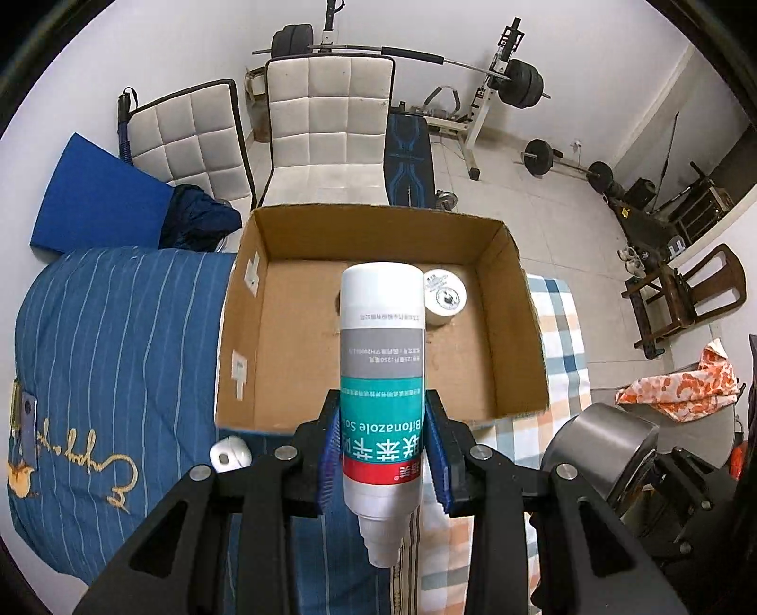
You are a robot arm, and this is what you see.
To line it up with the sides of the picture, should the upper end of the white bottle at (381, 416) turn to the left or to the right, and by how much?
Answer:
turn it to the right by 1 degree
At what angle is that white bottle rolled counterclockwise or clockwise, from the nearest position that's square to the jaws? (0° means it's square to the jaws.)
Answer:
counterclockwise by 1 degree
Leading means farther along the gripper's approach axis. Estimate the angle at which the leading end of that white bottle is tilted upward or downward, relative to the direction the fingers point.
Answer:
upward by 73 degrees
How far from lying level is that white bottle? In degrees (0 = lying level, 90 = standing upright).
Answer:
19 degrees
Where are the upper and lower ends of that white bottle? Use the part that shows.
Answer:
(379, 262) and (383, 567)
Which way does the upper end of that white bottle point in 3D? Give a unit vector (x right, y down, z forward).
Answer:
x=-0.01, y=-1.00, z=0.07
